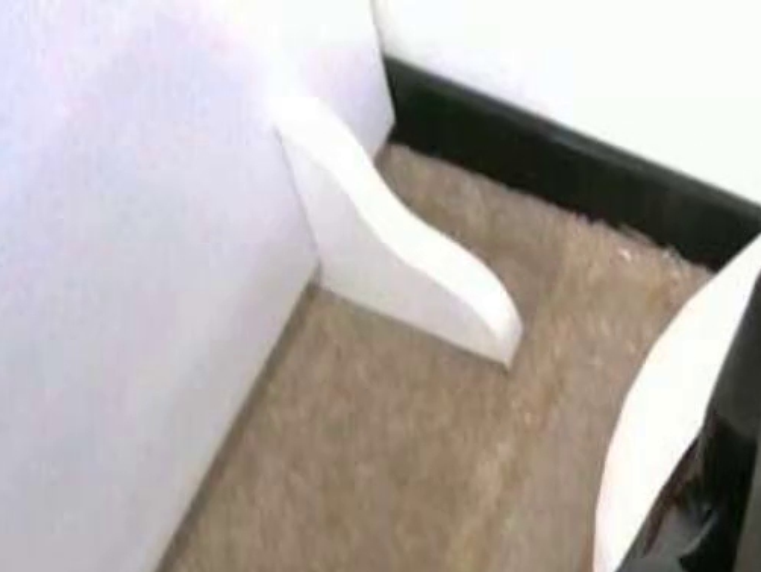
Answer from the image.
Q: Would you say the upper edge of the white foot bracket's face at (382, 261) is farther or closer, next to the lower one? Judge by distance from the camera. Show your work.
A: Normal (right, down, forward): (-0.48, 0.66, -0.57)
Result: Closer.
